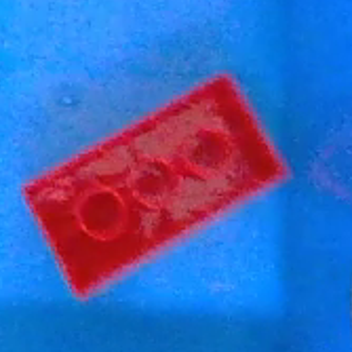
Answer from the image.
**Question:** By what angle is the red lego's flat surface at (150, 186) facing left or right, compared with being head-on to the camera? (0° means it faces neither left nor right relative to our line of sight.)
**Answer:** right by 5 deg

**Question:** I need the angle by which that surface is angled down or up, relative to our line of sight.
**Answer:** up by 5 deg

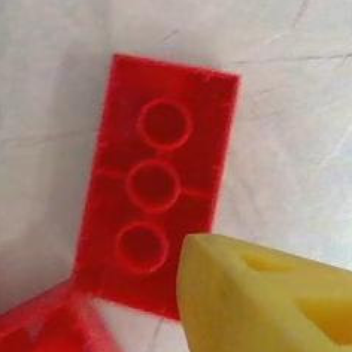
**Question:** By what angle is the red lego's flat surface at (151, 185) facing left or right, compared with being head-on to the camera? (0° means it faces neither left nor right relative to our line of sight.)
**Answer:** 0 deg

